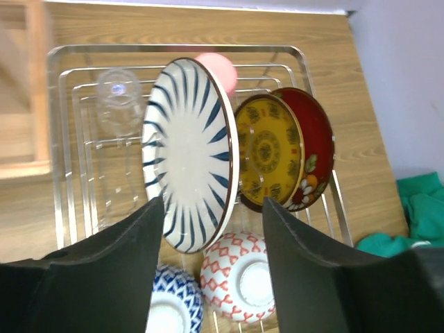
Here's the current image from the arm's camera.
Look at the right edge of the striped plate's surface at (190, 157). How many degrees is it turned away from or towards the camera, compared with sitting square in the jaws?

Towards the camera by 55°

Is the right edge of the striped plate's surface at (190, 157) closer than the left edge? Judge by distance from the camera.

Yes

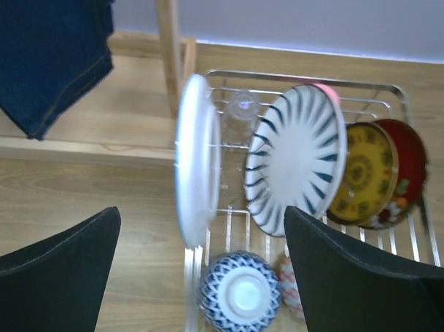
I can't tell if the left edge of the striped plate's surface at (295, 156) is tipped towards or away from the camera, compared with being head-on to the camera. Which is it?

Away from the camera

